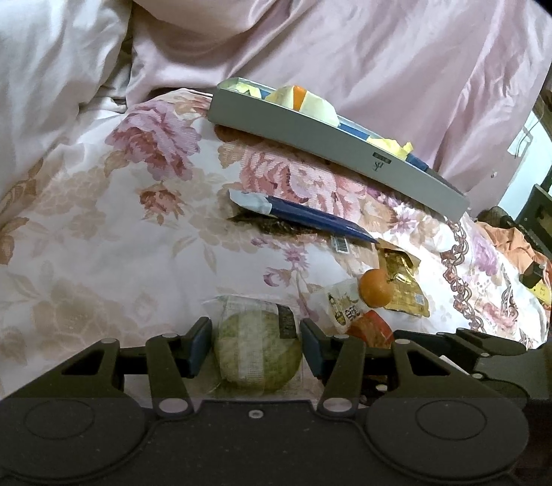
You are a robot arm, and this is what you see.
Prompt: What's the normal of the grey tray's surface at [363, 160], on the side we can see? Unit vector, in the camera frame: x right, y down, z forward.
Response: x=0.00, y=0.69, z=-0.72

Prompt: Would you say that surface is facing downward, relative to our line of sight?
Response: Yes.

